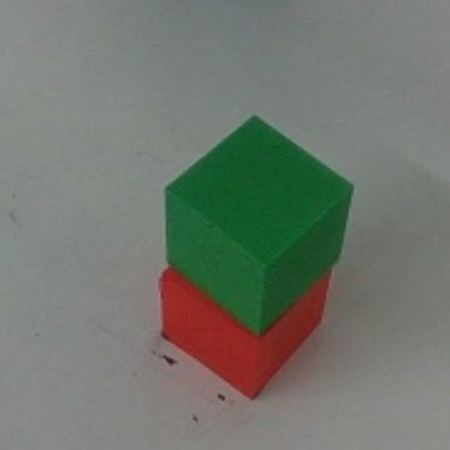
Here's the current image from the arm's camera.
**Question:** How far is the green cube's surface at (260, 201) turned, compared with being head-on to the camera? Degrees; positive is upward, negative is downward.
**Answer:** 33

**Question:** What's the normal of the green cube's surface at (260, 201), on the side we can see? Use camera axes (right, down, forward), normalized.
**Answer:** (0.05, -0.53, -0.85)

